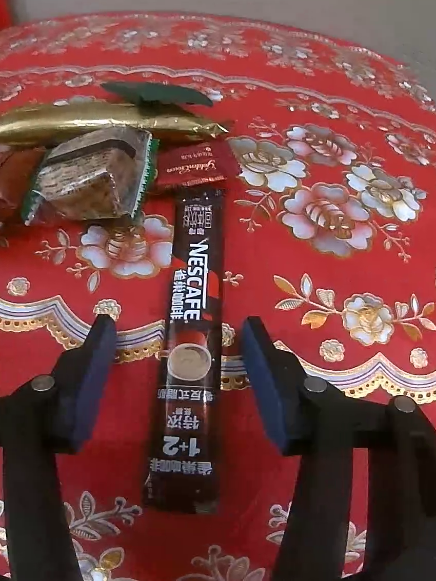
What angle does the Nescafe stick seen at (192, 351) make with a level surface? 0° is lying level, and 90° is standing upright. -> 2°
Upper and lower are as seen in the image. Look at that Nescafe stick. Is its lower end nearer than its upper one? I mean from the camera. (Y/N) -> Y
